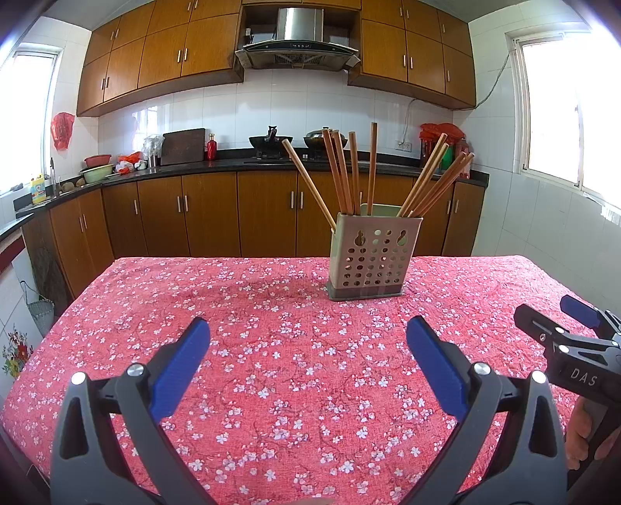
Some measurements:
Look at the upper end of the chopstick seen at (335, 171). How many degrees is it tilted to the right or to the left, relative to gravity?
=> Left by 16 degrees.
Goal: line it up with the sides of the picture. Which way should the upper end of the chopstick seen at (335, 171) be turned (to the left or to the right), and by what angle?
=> Turn it right by 13 degrees.
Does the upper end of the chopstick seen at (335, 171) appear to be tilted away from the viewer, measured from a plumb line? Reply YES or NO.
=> NO
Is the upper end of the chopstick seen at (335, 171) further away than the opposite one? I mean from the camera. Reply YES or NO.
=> NO
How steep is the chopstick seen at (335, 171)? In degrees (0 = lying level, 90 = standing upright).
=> 61 degrees.
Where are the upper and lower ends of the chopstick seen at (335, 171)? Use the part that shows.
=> (324, 128) and (344, 214)
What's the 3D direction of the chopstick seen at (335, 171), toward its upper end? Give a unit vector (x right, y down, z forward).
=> [-0.25, -0.65, -0.72]
